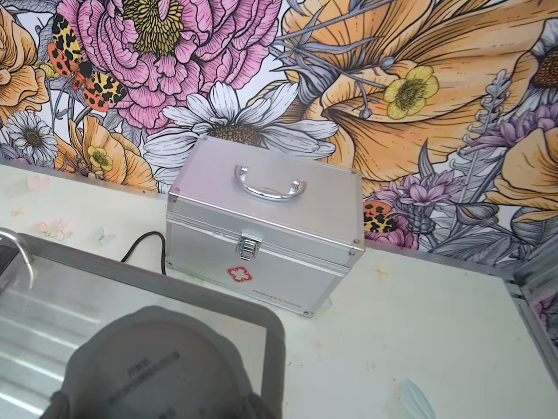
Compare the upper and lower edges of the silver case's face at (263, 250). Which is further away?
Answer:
The lower edge.
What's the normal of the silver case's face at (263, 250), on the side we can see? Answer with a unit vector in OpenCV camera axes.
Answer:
x=-0.09, y=0.60, z=-0.79
